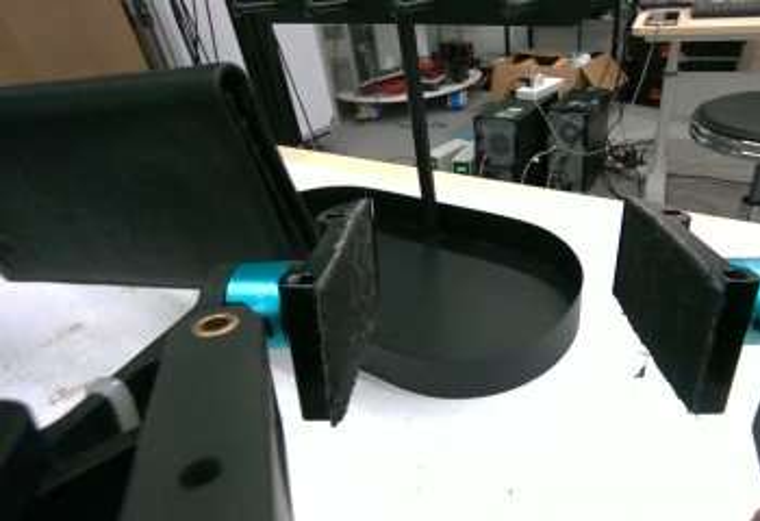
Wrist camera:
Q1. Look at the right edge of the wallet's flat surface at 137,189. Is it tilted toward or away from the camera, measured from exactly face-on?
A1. toward

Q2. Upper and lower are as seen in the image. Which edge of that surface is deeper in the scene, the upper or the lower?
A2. lower

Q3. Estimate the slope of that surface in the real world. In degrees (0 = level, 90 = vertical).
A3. 87 degrees

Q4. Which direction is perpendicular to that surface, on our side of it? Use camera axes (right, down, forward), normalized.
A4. [-0.36, 0.59, -0.72]

